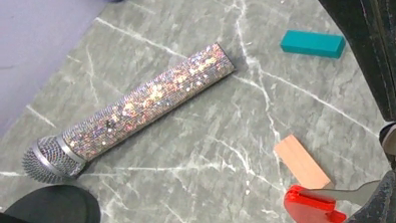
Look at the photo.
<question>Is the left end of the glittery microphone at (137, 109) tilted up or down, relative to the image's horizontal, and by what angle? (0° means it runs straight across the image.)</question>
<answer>32° down</answer>
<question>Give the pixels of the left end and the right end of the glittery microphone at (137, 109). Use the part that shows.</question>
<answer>(30, 176) and (225, 54)</answer>
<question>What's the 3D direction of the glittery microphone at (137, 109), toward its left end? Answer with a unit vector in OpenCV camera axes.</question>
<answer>[-0.80, 0.60, 0.05]</answer>
